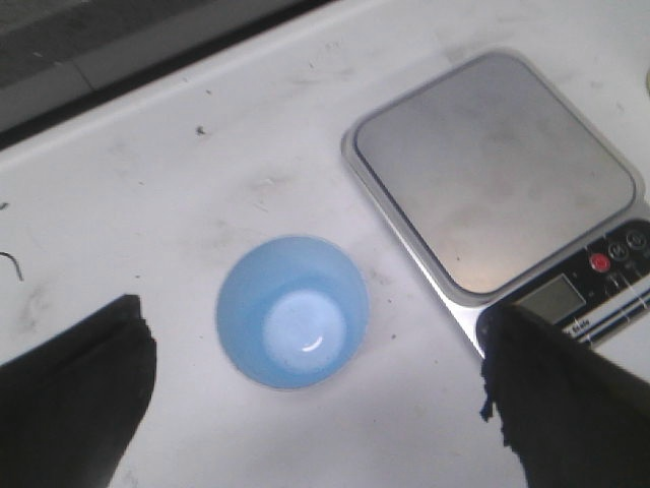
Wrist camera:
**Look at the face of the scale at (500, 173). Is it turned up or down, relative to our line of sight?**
up

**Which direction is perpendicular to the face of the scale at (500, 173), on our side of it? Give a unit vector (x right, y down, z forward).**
x=-0.03, y=-0.31, z=-0.95

